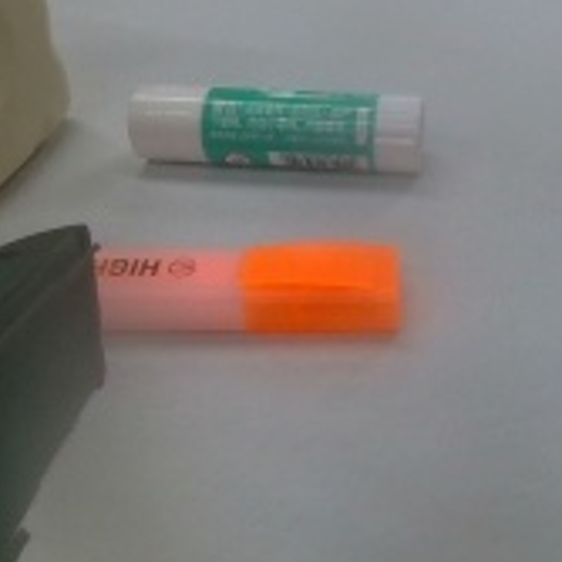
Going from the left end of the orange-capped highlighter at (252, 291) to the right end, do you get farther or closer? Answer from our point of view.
closer
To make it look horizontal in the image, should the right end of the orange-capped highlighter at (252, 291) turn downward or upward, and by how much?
turn it downward by 1°
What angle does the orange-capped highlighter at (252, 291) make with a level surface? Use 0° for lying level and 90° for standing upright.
0°
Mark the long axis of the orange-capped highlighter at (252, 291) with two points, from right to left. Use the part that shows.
(399, 288) and (97, 294)
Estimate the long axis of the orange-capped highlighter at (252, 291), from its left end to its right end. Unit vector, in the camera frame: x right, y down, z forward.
[0.99, -0.02, -0.15]
